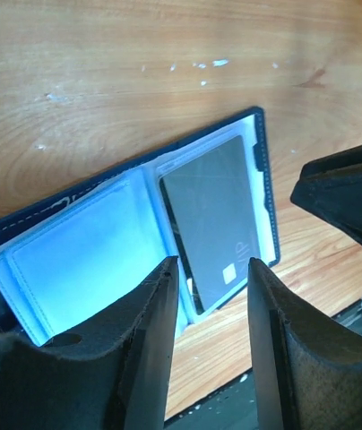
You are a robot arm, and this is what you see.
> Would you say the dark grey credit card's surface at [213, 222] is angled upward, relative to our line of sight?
No.
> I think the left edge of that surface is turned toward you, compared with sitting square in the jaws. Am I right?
Yes.
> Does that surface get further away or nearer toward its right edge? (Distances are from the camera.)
Further away.
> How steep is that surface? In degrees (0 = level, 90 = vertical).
5°.
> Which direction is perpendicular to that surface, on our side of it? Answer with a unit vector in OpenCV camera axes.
(0.62, 0.25, -0.75)
